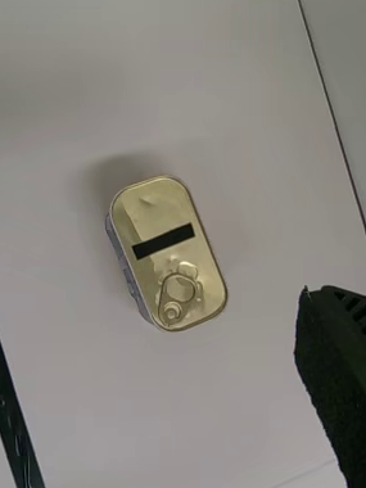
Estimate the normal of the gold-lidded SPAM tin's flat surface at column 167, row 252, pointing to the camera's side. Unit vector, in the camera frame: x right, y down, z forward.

x=0.25, y=-0.11, z=-0.96

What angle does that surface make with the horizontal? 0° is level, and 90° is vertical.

1°

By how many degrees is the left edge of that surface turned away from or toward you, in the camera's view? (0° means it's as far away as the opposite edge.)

Toward by 13°

